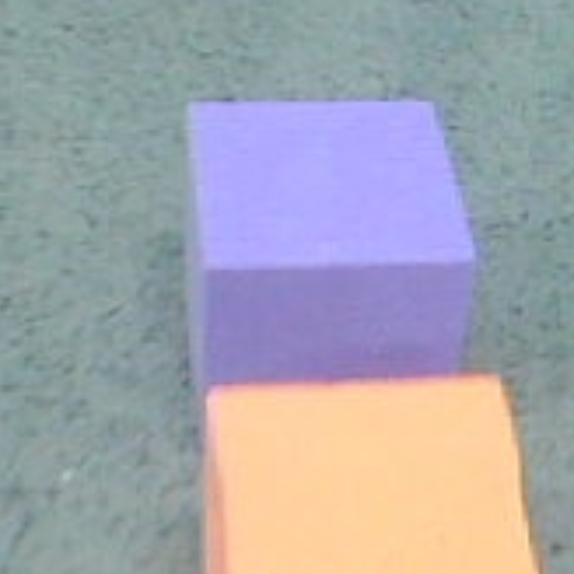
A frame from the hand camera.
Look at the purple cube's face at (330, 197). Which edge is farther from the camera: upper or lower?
The upper edge
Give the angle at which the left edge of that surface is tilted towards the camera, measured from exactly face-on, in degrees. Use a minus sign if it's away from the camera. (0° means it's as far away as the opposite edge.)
6
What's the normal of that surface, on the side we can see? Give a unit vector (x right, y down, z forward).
[0.05, -0.74, -0.68]
